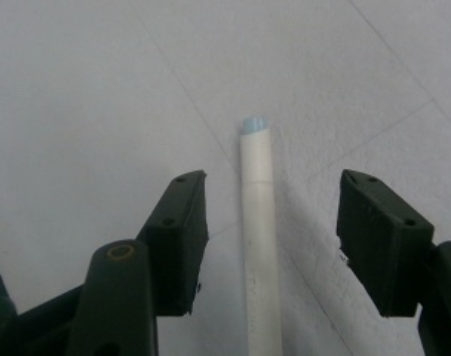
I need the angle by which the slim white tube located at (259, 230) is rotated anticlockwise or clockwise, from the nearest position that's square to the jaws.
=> 3° anticlockwise
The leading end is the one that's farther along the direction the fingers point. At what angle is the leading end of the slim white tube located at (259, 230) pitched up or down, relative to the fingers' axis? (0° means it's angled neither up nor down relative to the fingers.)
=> 61° up
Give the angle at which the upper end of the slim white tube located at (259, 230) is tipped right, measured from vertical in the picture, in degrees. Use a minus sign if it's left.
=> -3
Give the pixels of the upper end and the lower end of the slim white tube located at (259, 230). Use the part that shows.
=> (254, 117) and (265, 355)
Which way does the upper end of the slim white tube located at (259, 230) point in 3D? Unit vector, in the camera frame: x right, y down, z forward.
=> [-0.03, -0.98, 0.19]
